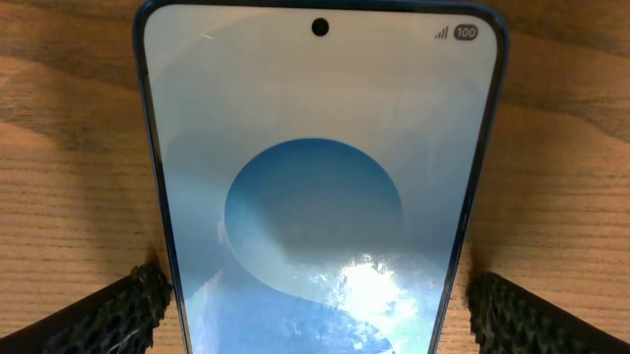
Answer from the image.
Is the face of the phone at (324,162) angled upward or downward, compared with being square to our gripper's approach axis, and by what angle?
Upward by 4 degrees.
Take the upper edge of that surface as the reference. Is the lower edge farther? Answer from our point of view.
Yes.
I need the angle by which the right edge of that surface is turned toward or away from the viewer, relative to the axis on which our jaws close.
0 degrees.
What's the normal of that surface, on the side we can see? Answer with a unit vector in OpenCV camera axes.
x=-0.01, y=0.38, z=-0.93
